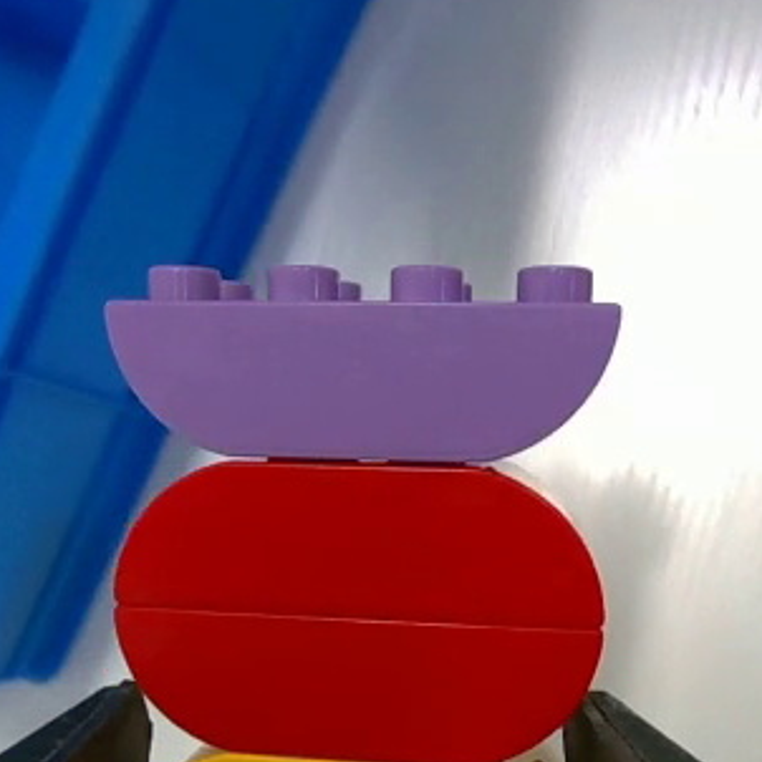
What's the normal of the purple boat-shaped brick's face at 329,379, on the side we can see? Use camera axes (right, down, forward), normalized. [-0.16, 0.05, -0.99]
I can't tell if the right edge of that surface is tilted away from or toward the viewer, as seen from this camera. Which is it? Toward.
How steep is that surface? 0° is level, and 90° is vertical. 16°.
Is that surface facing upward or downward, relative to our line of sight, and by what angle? 3° down.
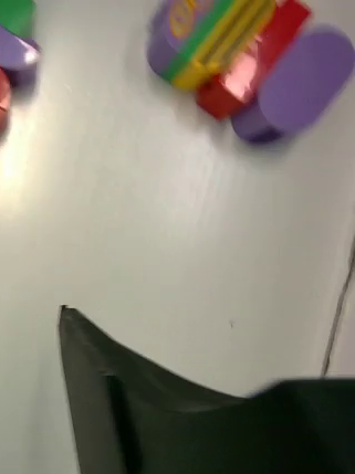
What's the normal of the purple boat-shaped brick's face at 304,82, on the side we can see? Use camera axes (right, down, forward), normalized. [0.35, -0.04, -0.94]
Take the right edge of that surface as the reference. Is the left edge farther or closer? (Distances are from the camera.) Closer.
